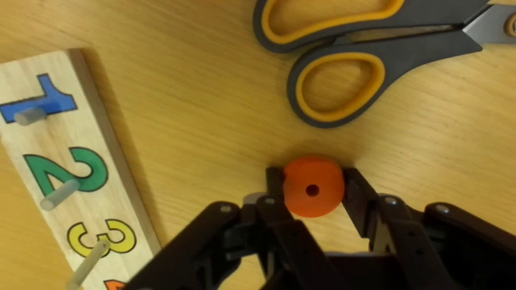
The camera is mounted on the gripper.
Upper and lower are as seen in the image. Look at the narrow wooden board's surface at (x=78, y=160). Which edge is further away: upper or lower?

The lower edge.

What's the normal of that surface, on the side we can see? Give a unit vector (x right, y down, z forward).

(0.01, 0.36, -0.93)

